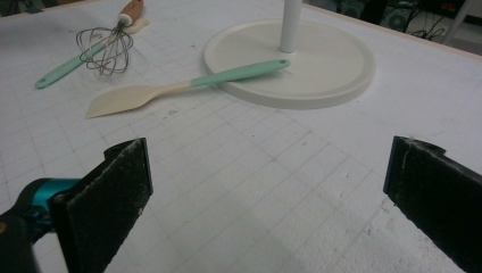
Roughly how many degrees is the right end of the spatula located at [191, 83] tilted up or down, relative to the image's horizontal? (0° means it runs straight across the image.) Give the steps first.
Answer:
Ends: right [289, 62]; left [83, 108]
Result: 12 degrees up
